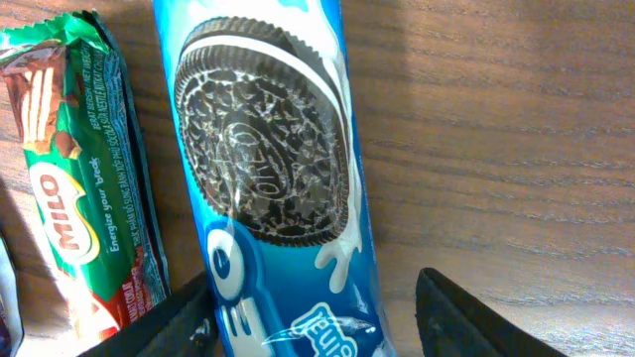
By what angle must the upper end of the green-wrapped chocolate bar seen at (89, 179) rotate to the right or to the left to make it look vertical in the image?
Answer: turn it to the right by 15°
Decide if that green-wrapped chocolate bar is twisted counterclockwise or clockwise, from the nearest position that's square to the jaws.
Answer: counterclockwise
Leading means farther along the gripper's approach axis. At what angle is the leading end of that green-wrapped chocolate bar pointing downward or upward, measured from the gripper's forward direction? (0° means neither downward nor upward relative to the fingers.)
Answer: upward by 70°
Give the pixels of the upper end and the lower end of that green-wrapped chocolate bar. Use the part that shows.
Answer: (43, 8) and (130, 329)
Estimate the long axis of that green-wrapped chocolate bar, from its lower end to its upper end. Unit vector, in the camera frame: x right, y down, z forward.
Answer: [-0.21, -0.97, -0.08]
